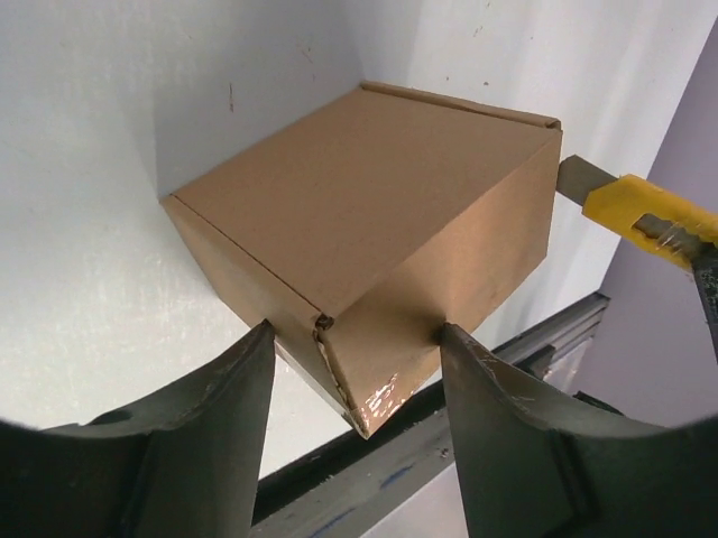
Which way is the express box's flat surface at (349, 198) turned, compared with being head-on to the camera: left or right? left
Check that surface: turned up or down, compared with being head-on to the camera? up
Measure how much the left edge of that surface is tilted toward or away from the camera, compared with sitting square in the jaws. 11° away
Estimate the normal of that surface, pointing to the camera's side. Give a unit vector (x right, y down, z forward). [-0.20, -0.71, -0.68]
